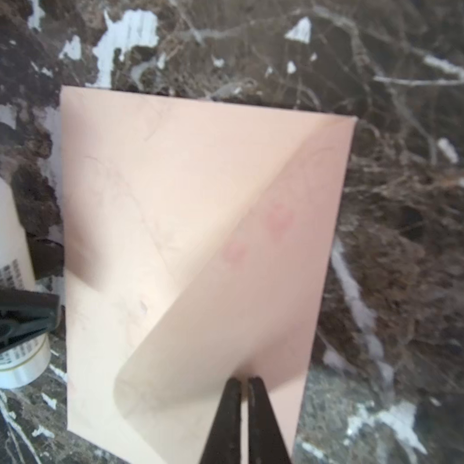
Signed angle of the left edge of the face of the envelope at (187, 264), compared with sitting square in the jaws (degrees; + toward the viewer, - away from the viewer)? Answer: -20
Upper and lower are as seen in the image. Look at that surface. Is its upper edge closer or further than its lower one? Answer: closer
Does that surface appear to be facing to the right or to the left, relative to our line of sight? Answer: to the left
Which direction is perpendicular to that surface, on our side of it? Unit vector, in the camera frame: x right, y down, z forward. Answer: (-0.37, 0.29, -0.88)
